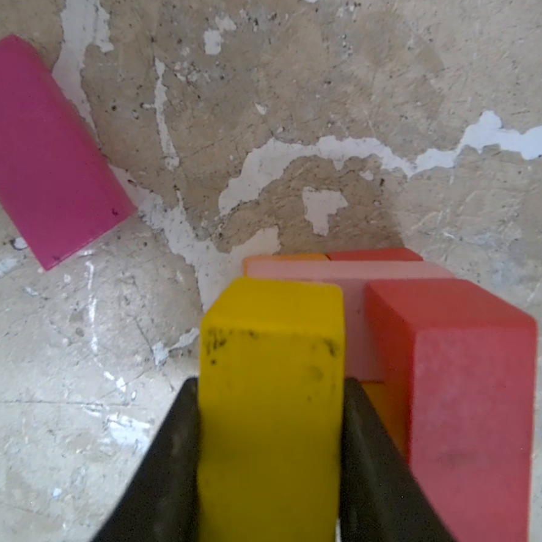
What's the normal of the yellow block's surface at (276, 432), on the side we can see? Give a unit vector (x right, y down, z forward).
[-0.09, 0.23, -0.97]
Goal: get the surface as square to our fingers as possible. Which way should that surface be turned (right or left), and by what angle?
Turn it 7 degrees right
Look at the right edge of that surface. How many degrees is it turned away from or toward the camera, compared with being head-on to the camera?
6 degrees toward the camera
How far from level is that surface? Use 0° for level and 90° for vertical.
11 degrees
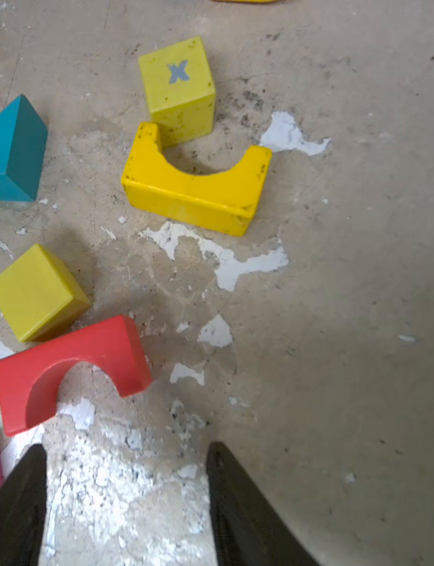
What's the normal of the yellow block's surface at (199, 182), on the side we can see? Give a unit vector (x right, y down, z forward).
[0.09, -0.17, -0.98]
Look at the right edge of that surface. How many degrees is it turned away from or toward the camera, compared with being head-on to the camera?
2 degrees away from the camera
